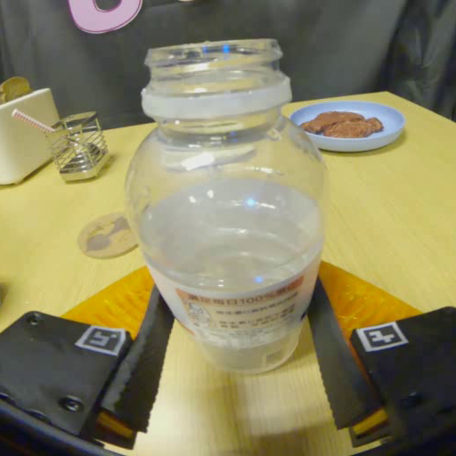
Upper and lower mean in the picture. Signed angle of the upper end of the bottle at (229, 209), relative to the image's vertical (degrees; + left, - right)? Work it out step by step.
Ends: upper (214, 41); lower (250, 373)
Result: 6
